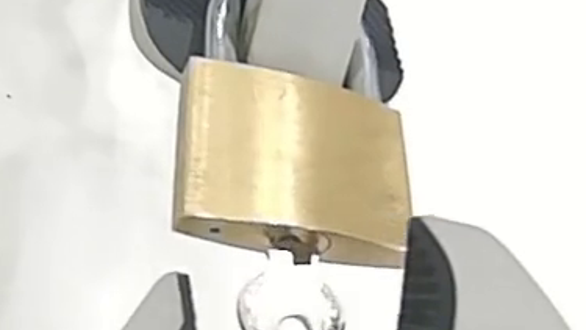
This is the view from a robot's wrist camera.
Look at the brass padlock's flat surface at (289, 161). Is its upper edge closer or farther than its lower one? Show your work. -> Normal (right, down, forward): (0.47, -0.36, -0.81)
Result: Farther
